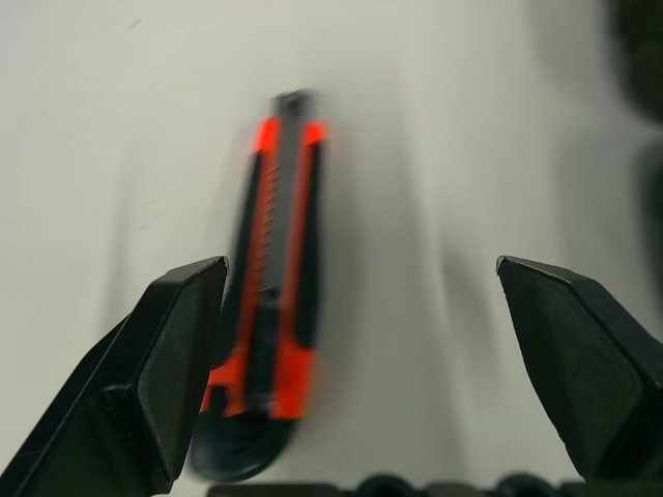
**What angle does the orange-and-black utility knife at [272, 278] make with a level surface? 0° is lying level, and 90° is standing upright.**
1°

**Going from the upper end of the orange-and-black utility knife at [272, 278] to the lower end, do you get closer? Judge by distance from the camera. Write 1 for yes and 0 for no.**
1

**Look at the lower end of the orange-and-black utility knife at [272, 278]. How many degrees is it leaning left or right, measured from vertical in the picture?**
5° left

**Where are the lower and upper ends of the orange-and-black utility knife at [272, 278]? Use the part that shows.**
[253, 482] and [291, 88]

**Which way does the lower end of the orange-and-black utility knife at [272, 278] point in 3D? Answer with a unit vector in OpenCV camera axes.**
[-0.04, 0.93, -0.36]

